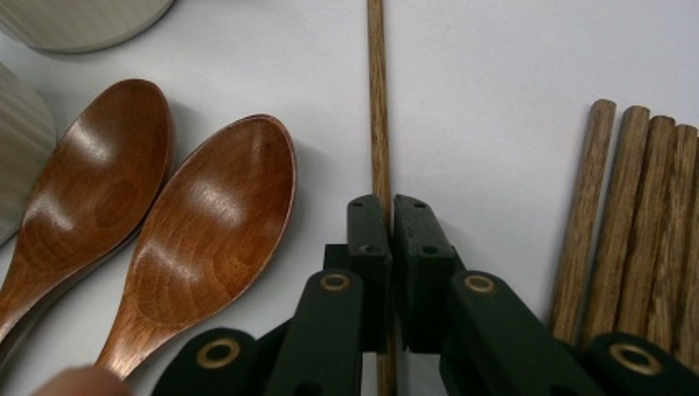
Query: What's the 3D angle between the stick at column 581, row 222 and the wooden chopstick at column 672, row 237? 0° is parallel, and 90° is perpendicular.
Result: 2 degrees
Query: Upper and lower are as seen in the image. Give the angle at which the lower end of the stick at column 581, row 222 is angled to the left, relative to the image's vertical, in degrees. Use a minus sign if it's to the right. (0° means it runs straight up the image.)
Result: 11
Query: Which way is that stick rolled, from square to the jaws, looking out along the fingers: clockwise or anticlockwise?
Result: Clockwise
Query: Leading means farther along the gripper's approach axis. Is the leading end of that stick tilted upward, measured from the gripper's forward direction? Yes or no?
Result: Yes
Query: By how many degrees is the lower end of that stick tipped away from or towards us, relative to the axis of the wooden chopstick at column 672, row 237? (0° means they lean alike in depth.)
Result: 1 degree away
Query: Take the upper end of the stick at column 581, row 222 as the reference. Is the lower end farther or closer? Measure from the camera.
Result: Closer
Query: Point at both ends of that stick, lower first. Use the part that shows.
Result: column 559, row 339 and column 603, row 101
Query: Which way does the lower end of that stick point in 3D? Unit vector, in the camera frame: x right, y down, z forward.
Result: x=-0.39, y=0.85, z=-0.35
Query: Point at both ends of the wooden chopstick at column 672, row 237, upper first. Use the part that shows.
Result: column 687, row 126 and column 659, row 349
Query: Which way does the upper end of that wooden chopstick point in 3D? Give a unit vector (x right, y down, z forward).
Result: x=0.42, y=-0.84, z=0.35
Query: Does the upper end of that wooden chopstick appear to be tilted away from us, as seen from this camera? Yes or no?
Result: Yes
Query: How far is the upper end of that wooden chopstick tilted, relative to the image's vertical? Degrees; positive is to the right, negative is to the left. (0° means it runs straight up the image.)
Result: 7
